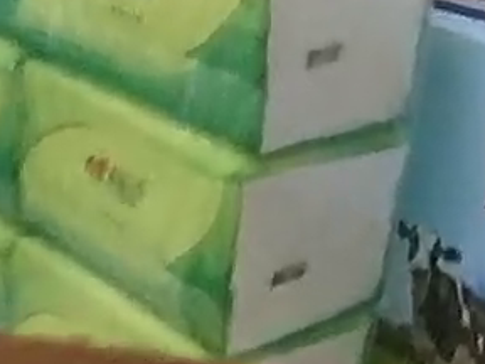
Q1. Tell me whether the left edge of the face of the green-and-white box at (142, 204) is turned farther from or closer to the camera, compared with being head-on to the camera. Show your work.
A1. Normal (right, down, forward): x=-0.70, y=0.19, z=-0.69
Result: Farther from the camera.

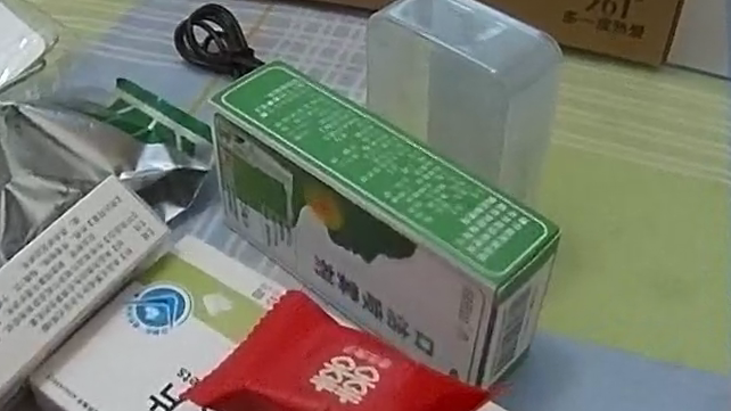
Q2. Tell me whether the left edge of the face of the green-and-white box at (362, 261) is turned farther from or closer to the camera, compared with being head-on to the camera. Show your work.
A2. Normal (right, down, forward): x=-0.68, y=0.48, z=-0.56
Result: Farther from the camera.

